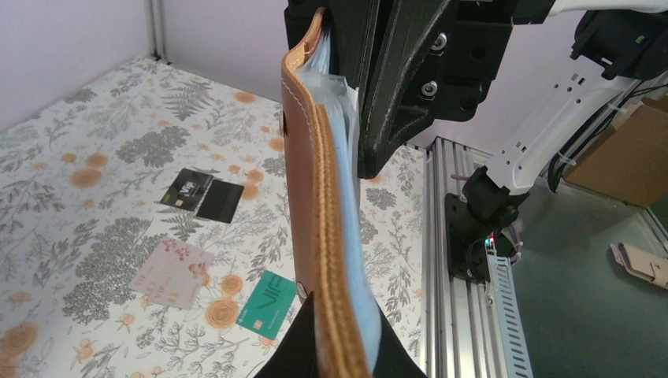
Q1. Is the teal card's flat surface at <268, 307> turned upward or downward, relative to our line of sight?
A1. Upward.

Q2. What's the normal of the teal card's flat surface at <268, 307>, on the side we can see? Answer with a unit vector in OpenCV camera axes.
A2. [0.25, -0.69, -0.68]

